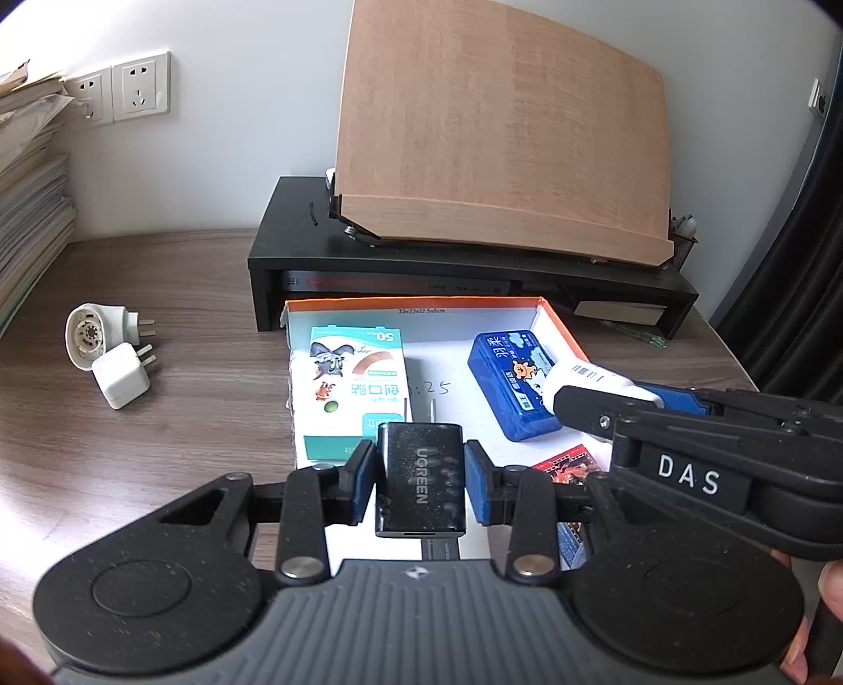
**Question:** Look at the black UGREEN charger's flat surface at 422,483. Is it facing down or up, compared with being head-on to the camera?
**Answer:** Up

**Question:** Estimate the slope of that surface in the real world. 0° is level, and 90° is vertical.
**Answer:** 14 degrees

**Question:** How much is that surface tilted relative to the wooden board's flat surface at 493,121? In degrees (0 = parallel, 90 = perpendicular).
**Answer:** 50 degrees

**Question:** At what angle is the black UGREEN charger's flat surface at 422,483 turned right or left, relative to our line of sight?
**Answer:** 3 degrees right

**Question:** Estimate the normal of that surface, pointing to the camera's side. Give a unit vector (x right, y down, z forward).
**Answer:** [0.04, -0.58, -0.81]

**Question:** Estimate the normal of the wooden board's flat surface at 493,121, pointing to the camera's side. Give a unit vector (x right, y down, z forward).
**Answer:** [0.25, 0.23, -0.94]

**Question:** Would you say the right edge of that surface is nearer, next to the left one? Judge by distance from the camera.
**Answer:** Nope

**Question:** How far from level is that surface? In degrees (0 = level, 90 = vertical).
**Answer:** 60 degrees

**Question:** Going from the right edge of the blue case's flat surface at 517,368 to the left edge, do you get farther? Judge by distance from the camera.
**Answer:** Nope

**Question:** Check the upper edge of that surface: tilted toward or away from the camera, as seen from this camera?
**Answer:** Away from the camera

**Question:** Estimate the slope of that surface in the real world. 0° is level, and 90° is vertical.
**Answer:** 2 degrees

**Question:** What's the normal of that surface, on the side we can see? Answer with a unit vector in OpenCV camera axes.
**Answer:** [0.19, -0.71, -0.68]

